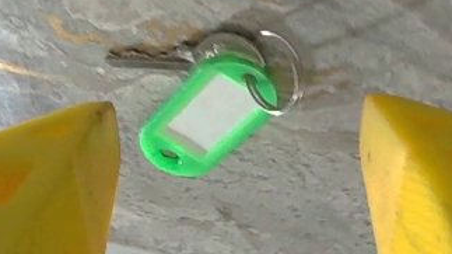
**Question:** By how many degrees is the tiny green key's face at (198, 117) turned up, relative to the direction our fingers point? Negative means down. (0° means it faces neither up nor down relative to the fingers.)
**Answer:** -3

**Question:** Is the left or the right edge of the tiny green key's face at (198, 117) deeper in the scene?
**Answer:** The left edge.

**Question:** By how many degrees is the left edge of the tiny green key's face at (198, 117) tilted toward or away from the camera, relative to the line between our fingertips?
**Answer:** Away from the camera by 7°.

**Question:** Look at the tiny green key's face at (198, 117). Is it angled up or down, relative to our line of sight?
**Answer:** Down.

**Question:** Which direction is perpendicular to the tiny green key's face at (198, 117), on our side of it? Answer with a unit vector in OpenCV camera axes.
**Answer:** (-0.13, 0.76, -0.64)

